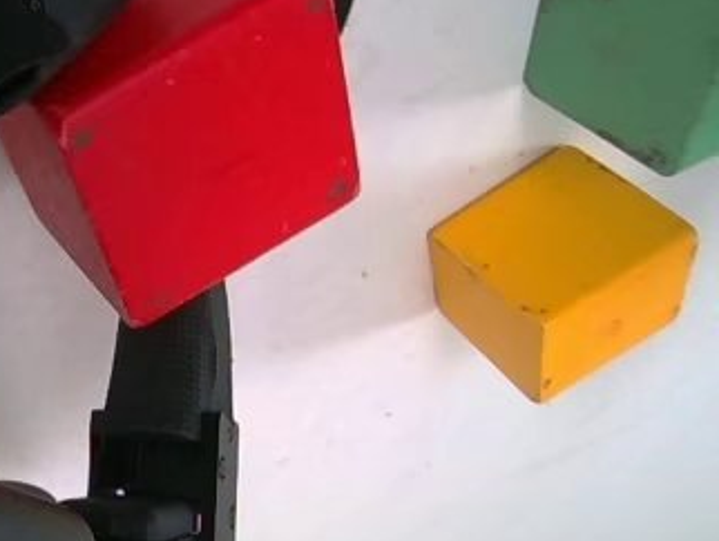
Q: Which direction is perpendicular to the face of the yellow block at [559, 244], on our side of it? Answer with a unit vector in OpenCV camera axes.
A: [-0.07, -0.60, -0.80]
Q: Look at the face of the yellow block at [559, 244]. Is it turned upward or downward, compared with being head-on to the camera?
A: up
